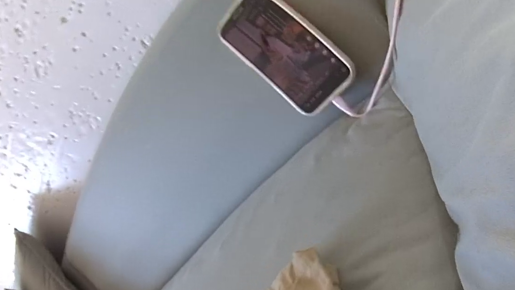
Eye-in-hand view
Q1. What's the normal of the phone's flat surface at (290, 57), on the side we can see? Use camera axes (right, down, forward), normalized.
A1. (-0.49, 0.32, -0.81)

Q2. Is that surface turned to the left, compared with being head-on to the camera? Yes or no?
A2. Yes.

